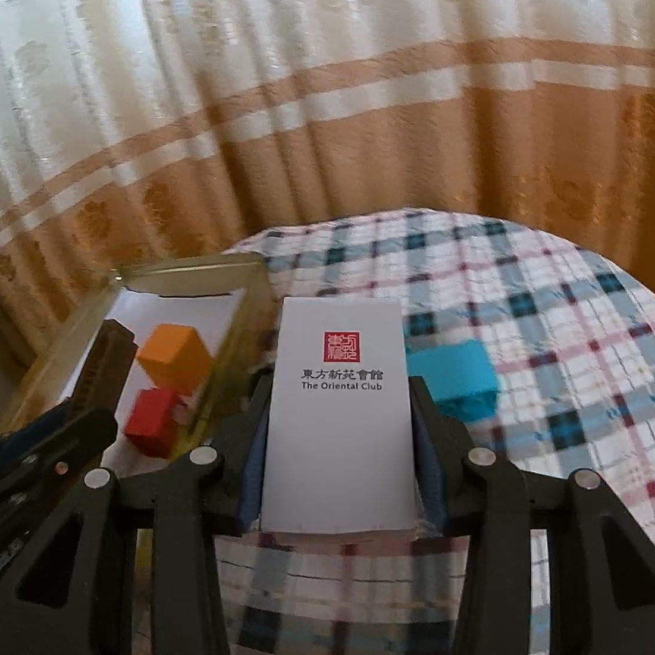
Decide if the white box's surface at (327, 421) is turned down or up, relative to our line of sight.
up
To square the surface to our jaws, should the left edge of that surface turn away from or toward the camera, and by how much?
0 degrees
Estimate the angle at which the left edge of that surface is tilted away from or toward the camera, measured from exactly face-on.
away by 1 degree
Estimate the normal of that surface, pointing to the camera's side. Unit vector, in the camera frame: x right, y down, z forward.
(-0.02, -0.53, -0.85)
